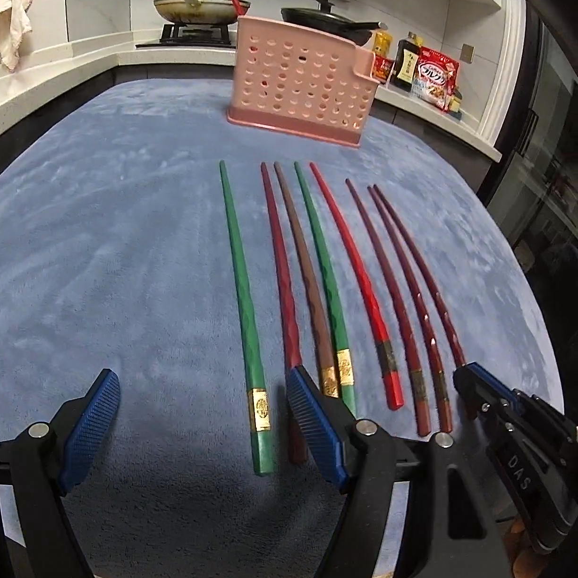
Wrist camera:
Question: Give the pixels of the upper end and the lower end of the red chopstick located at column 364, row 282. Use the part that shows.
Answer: column 311, row 162 and column 396, row 409

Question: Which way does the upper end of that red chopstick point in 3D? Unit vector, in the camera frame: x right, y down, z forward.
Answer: x=-0.13, y=-0.79, z=0.59

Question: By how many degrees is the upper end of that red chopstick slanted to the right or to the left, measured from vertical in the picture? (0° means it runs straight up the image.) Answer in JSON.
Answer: {"direction": "left", "degrees": 19}

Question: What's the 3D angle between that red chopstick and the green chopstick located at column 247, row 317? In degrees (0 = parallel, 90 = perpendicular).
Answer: 5 degrees.

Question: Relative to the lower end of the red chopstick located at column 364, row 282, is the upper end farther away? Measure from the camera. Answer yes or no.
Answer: Yes.

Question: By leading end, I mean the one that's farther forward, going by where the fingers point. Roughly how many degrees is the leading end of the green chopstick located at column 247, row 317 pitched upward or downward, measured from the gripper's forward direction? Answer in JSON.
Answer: {"direction": "up", "degrees": 38}

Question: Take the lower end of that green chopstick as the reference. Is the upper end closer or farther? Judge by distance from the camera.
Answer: Farther.

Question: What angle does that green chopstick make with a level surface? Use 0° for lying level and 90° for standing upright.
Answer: 0 degrees.

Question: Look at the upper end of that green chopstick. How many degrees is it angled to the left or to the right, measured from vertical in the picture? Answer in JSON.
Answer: {"direction": "left", "degrees": 8}

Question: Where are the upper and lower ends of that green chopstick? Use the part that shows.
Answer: column 220, row 161 and column 264, row 475

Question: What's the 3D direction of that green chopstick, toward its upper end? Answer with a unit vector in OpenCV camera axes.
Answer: x=-0.21, y=-0.80, z=0.57

